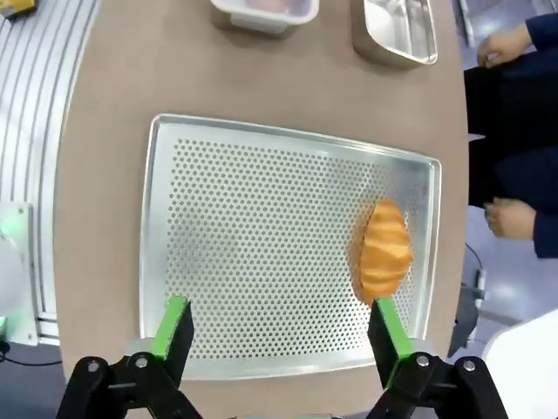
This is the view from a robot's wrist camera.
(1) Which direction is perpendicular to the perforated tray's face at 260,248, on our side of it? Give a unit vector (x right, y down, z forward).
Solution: [0.28, 0.00, -0.96]
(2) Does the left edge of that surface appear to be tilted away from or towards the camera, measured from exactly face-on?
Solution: Towards
